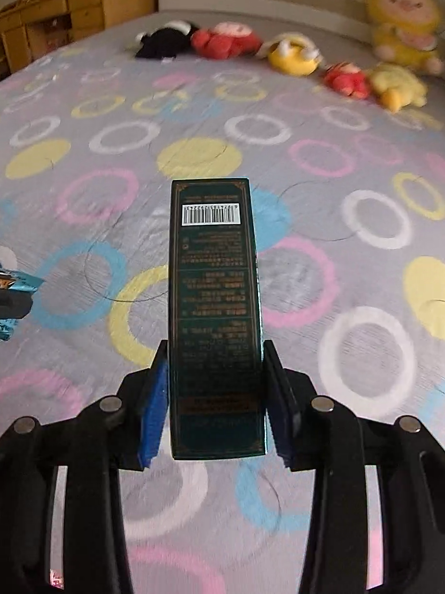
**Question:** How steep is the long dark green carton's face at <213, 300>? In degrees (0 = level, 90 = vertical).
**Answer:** 15 degrees

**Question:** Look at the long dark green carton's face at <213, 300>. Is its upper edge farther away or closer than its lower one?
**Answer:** farther away

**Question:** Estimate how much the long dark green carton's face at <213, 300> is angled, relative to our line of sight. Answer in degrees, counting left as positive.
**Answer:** 4

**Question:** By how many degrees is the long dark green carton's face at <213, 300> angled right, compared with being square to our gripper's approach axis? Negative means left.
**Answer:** -3

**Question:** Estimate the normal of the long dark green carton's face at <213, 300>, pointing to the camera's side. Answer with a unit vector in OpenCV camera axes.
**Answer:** x=-0.03, y=-0.25, z=-0.97

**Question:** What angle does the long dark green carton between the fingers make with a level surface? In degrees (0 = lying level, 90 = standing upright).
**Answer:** 13 degrees

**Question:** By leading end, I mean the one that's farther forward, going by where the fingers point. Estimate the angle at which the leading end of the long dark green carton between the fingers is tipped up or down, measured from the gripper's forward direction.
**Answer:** 56 degrees up

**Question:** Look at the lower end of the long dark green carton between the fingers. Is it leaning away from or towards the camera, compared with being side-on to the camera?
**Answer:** towards the camera

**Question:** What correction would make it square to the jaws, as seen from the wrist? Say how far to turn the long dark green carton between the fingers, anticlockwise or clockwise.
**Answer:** turn it 1 degree clockwise

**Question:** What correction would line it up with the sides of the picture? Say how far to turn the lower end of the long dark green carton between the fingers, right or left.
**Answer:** turn it 1 degree left

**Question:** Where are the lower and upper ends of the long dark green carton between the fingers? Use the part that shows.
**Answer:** <216, 460> and <212, 178>

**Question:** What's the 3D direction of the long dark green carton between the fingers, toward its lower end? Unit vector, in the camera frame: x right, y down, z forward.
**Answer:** x=0.02, y=0.97, z=-0.26

